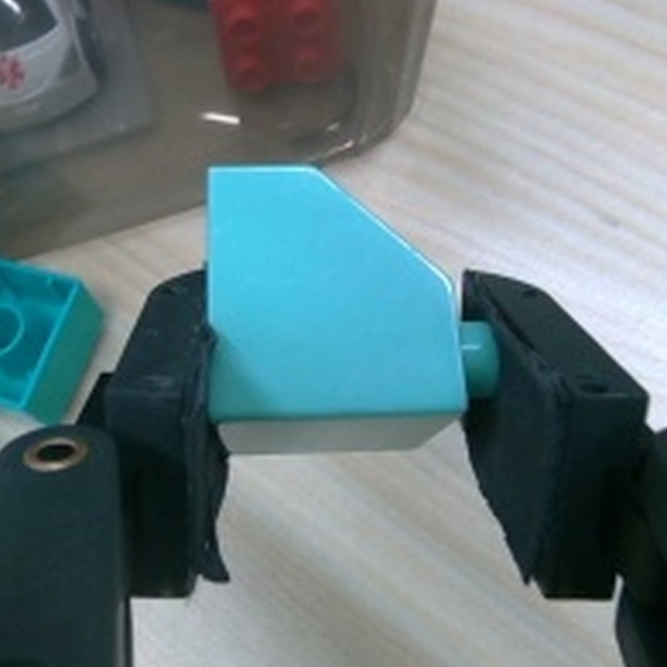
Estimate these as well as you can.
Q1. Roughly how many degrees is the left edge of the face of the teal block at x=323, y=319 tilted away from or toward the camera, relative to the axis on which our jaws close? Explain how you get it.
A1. Normal (right, down, forward): (0.07, -0.33, -0.94)
Line between the fingertips: (1.00, 0.00, 0.08)
Result: 0 degrees

